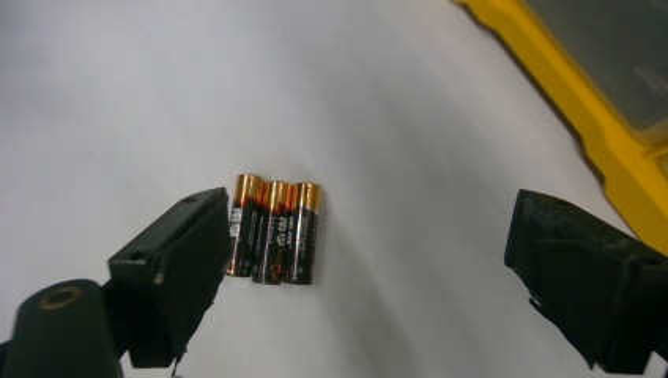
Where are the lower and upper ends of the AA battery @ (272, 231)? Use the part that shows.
(267, 283) and (276, 181)
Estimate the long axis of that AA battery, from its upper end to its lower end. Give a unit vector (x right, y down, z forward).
[-0.06, 0.98, -0.20]
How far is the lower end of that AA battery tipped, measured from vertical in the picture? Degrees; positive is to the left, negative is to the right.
5
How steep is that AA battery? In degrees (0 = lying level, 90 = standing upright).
0°
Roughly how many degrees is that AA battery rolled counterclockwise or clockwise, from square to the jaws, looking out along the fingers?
3° CW
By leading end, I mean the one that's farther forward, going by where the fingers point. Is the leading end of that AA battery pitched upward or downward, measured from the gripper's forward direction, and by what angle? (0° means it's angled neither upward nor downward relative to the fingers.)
60° up
